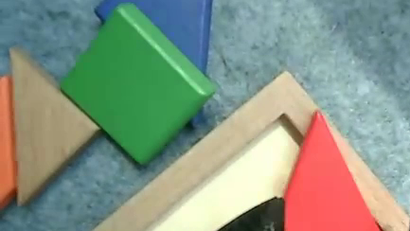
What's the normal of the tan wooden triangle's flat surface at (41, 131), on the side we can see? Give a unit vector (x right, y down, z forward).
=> x=-0.11, y=0.03, z=-0.99
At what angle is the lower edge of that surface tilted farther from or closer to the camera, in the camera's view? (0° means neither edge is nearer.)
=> farther by 4°
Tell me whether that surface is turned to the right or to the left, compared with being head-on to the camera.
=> left
